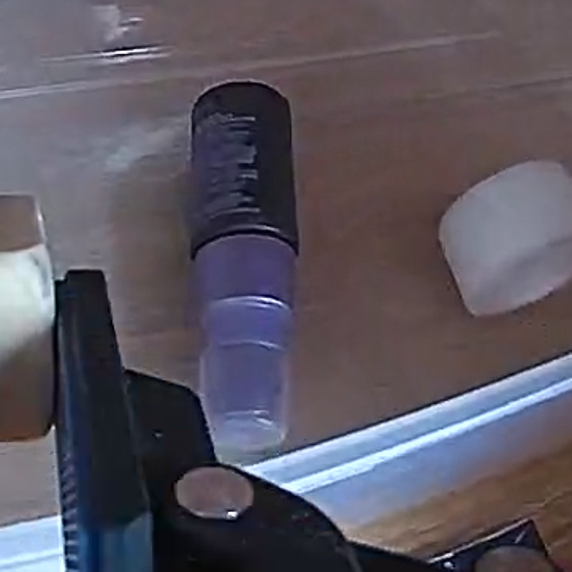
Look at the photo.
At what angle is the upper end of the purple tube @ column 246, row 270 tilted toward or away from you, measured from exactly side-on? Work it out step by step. Ends: upper column 241, row 81; lower column 244, row 458
Axis, lower to upper (right, down, forward): [-0.04, -0.93, 0.38]
Result: 24 deg away
